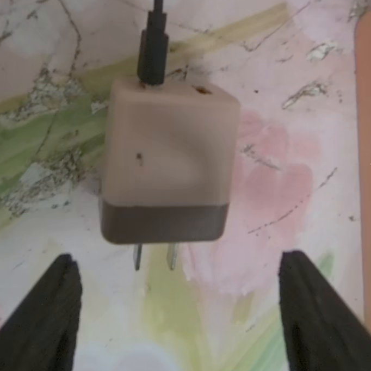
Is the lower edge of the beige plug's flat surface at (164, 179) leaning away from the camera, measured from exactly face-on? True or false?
true
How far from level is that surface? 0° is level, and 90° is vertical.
2 degrees
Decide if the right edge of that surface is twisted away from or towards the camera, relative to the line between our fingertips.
away from the camera
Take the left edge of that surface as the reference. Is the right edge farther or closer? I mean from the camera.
farther
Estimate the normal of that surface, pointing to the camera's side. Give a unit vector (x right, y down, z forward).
[0.26, 0.43, -0.86]
